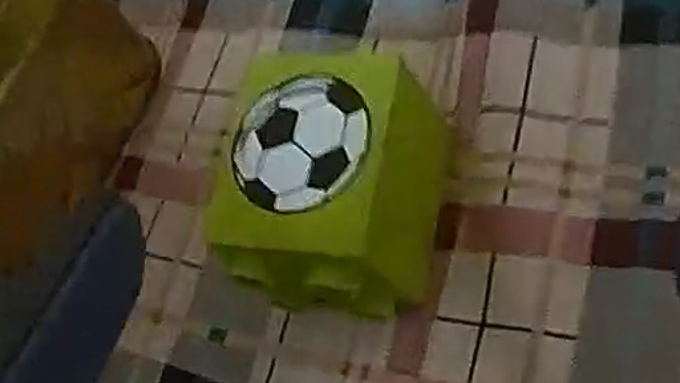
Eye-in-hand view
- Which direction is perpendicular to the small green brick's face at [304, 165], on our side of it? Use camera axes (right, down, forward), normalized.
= x=-0.40, y=-0.36, z=-0.84
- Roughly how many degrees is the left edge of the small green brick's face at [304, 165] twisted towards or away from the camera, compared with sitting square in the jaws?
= Away from the camera by 20 degrees
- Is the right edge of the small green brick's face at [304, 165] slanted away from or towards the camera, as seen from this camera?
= Towards the camera
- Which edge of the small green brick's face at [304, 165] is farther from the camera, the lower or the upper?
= The upper edge
